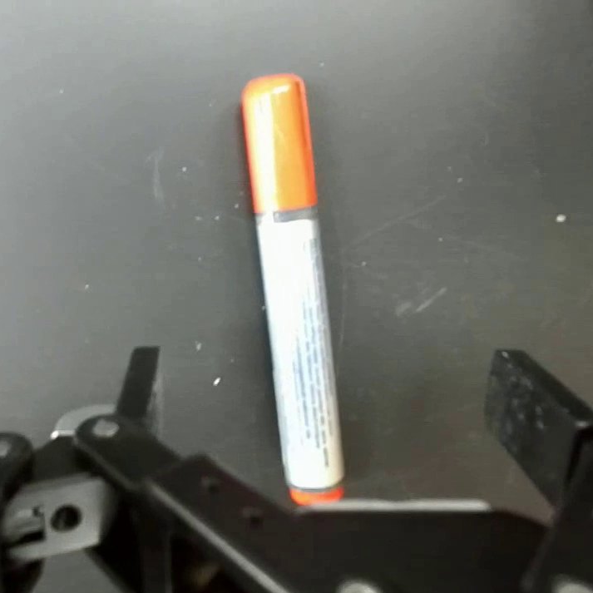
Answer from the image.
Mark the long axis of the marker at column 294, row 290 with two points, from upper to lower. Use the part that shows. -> column 270, row 75 and column 317, row 503
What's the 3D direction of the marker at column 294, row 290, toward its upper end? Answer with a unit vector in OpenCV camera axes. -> [-0.10, -0.97, -0.21]
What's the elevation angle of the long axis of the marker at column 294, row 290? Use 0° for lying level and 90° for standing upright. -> 0°
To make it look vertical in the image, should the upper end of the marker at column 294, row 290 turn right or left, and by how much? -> turn it 6° right
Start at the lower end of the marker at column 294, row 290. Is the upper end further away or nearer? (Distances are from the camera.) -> nearer
